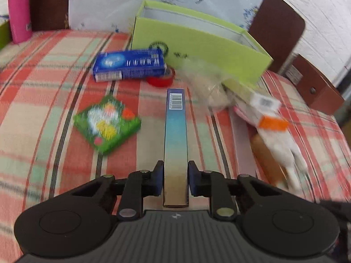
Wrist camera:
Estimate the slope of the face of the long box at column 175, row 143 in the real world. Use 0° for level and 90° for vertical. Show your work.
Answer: Normal (right, down, forward): (0.03, -0.59, -0.81)
Up: (0.29, -0.54, -0.79)
Result: 15 deg.
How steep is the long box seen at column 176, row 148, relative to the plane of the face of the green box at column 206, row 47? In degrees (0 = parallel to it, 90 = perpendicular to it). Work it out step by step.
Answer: Ends: upper column 176, row 88; lower column 175, row 207
Axis, lower to upper (right, down, forward): (0.00, -0.82, 0.58)
Other normal: (0.07, 0.85, -0.53)
Result: 85 deg.
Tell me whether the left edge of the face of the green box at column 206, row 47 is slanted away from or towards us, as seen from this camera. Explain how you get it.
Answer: Normal (right, down, forward): (0.07, 0.85, -0.53)
Result: Towards.
